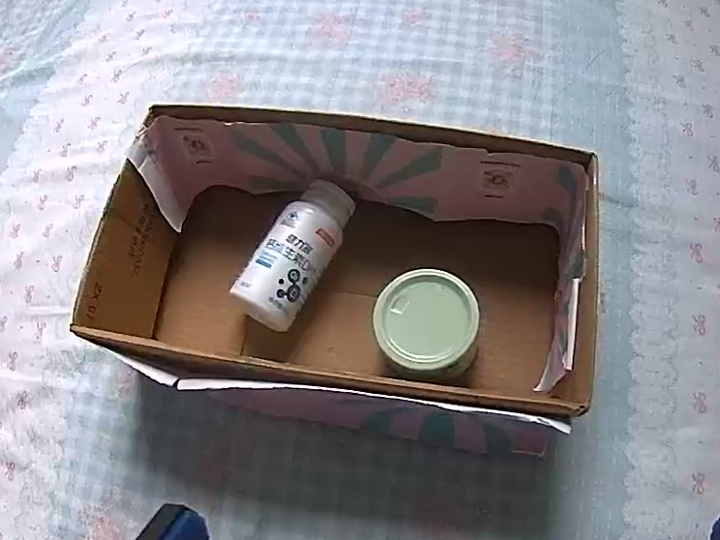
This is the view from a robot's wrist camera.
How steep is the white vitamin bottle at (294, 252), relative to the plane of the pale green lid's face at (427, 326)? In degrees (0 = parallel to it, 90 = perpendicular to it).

2°

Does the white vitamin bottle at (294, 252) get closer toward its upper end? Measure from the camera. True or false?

false

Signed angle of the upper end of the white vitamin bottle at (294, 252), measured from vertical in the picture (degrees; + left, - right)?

-31

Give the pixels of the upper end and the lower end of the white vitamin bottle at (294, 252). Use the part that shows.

(336, 185) and (254, 320)

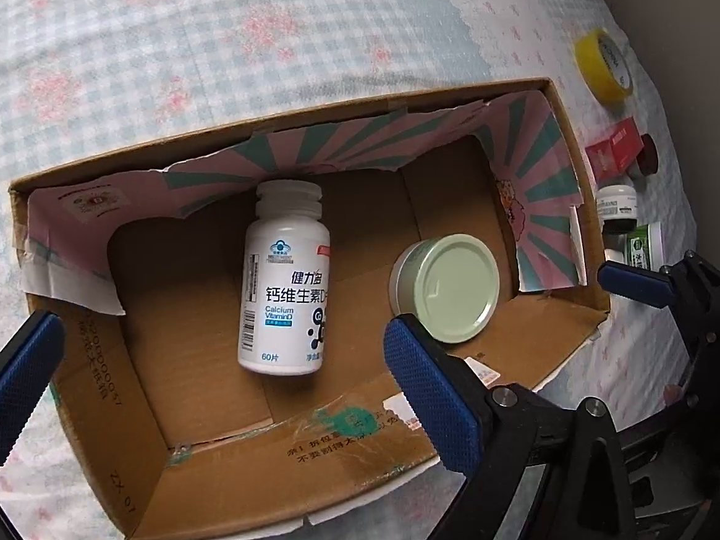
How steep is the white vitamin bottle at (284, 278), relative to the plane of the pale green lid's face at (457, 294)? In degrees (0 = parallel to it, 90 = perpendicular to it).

3°

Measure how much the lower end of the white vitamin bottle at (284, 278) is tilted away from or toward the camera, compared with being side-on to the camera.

3° toward

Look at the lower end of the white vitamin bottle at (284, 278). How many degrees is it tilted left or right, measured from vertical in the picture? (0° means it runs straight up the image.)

6° left

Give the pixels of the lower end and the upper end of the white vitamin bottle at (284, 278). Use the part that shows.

(273, 375) and (293, 180)

